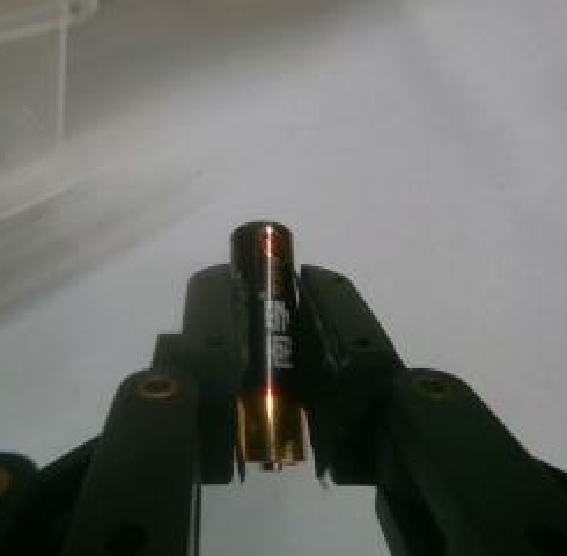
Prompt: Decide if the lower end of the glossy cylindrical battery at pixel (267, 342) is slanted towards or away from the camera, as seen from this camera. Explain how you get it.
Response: Ends: lower (271, 469); upper (263, 222)
Axis, upper to lower (right, down, forward): x=0.04, y=0.96, z=-0.29
Result: towards

